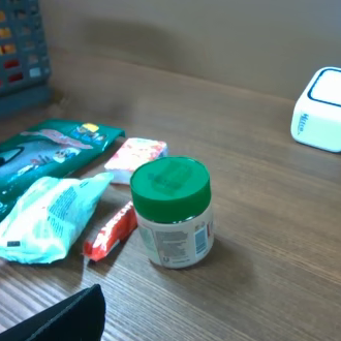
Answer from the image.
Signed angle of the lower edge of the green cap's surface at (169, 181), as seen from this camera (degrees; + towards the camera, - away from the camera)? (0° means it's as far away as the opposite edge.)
54
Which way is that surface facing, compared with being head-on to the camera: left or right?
Left
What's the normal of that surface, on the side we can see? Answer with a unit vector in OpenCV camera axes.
[-0.11, -0.82, -0.56]
